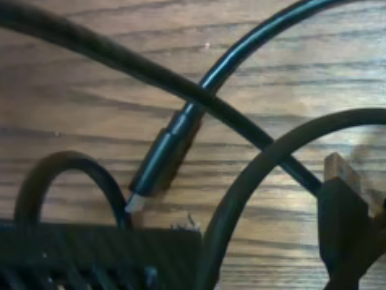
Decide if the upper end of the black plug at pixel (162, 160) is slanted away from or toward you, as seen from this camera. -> Toward
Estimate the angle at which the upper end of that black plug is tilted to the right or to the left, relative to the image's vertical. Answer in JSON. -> {"direction": "right", "degrees": 33}
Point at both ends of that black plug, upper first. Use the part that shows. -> (194, 110) and (129, 211)
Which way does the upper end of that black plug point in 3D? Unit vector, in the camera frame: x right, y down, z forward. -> (0.52, -0.82, -0.22)
